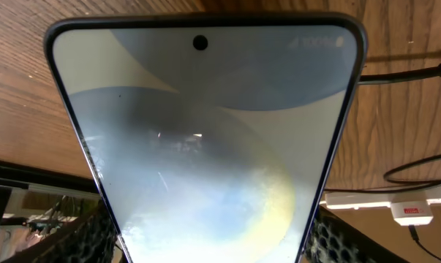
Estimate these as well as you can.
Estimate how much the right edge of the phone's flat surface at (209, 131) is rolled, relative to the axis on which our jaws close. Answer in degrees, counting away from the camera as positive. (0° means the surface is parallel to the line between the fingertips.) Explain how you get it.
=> Normal (right, down, forward): x=-0.01, y=0.53, z=-0.85
Line between the fingertips: x=1.00, y=0.01, z=0.02
Result: -1
